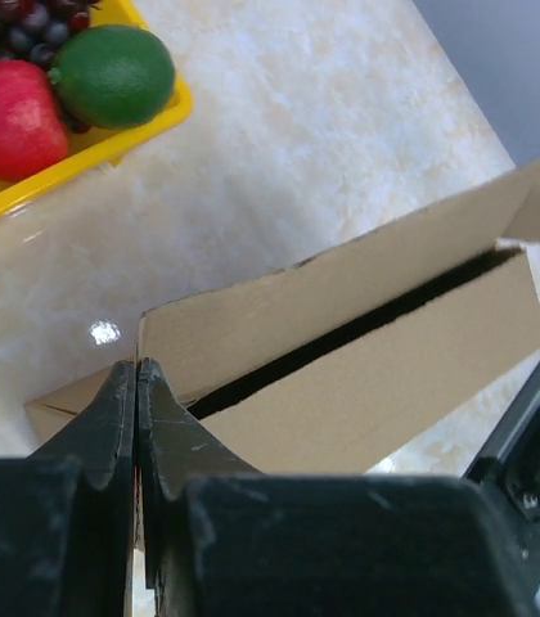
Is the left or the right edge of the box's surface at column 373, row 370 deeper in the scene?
right
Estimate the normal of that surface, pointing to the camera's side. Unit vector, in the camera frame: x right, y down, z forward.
(0.65, 0.02, -0.76)
